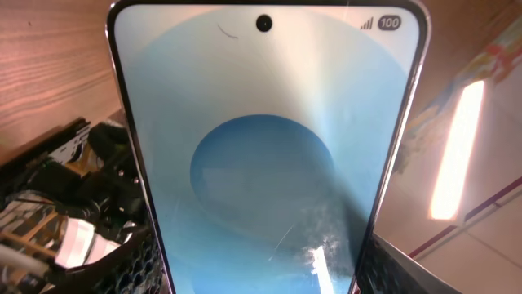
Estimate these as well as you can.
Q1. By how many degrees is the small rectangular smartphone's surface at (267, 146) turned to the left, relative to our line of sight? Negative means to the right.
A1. 1

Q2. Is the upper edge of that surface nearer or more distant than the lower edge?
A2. Nearer

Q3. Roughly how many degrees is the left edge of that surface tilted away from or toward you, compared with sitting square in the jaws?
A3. 2 degrees away from me

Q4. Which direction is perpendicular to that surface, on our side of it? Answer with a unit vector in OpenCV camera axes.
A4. x=-0.04, y=0.43, z=-0.90

